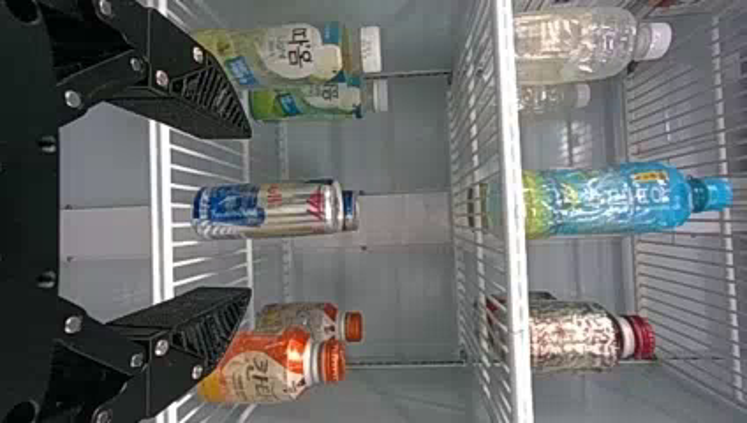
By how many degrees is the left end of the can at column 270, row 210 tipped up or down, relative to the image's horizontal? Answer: 3° down
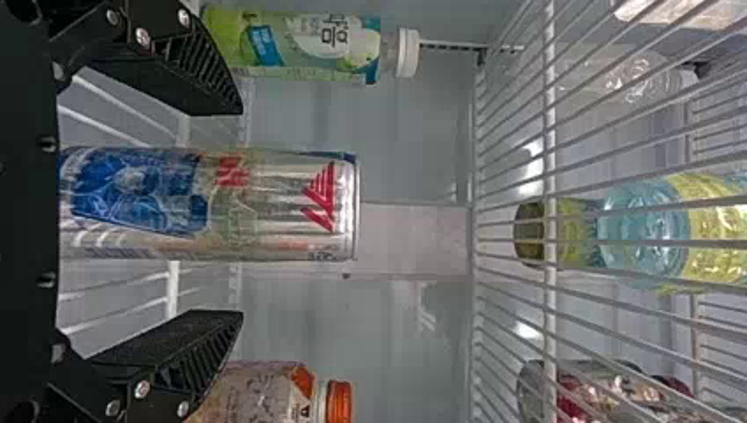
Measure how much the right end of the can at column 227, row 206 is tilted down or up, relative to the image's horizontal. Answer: 2° down
